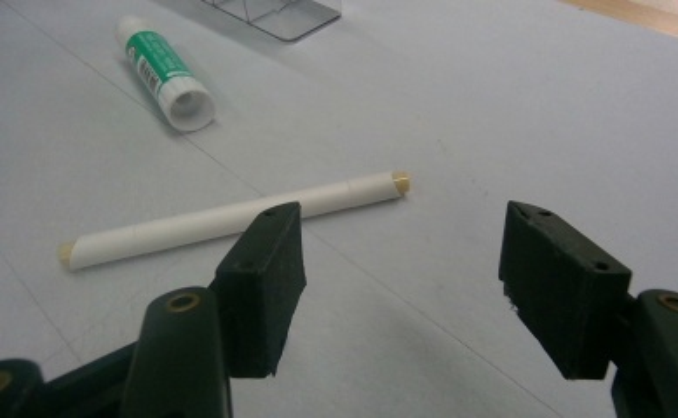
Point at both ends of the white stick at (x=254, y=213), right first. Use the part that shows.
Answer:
(x=408, y=179) and (x=59, y=256)
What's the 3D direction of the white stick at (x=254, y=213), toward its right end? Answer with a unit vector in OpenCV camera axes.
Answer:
x=0.97, y=-0.22, z=0.13
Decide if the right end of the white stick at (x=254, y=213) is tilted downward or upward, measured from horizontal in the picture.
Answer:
Up
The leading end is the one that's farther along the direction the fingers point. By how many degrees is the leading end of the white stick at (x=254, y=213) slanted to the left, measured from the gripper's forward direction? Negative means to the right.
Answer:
-75
